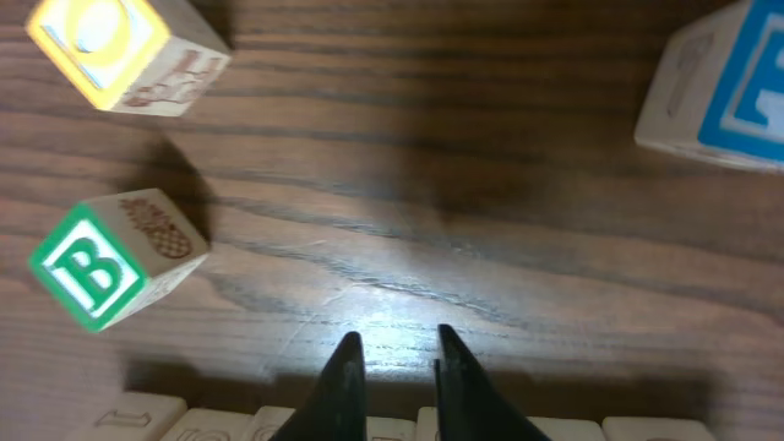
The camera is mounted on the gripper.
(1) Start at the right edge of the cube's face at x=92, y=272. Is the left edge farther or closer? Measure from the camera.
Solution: Farther.
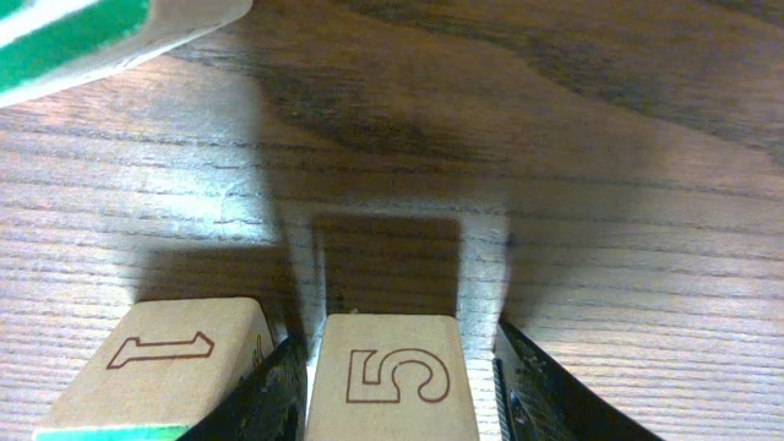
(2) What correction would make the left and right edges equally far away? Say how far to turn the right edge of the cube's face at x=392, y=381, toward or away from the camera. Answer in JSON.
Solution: {"turn": "toward", "degrees": 1}
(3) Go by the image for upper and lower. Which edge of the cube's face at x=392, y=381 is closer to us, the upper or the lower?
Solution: The lower edge.
